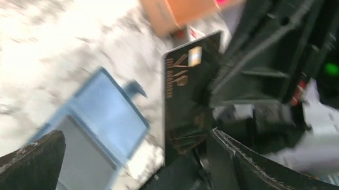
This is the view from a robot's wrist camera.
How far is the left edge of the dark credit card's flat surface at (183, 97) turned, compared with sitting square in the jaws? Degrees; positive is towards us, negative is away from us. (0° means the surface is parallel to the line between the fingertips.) 39
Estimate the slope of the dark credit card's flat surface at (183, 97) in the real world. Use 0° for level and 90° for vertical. 35°
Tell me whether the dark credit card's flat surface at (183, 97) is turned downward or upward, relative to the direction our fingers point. up
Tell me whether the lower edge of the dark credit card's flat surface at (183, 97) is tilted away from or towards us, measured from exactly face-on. away
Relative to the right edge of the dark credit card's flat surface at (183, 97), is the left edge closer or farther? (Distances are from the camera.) closer
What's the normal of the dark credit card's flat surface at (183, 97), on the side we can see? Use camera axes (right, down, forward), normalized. x=0.68, y=0.35, z=-0.64
